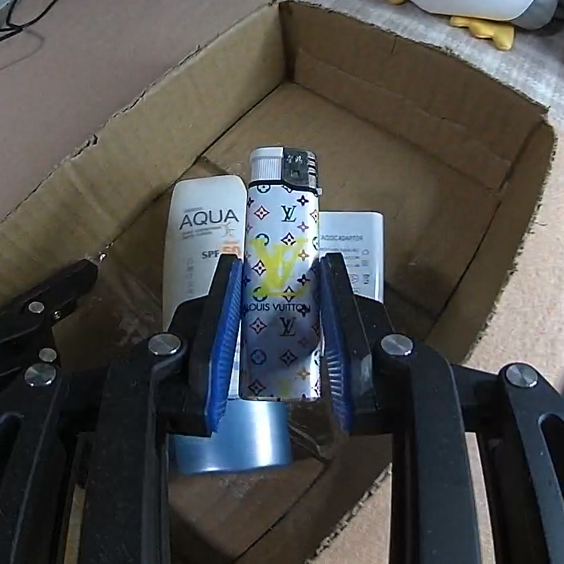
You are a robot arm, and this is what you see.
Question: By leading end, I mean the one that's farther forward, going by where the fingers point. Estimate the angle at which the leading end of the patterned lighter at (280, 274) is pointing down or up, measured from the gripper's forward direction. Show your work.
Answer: Ends: upper (283, 147); lower (277, 400)
Axis, lower to upper (right, down, forward): (0.02, -0.99, 0.13)
Fingers: (-0.01, -0.52, 0.85)
Result: Up by 51 deg

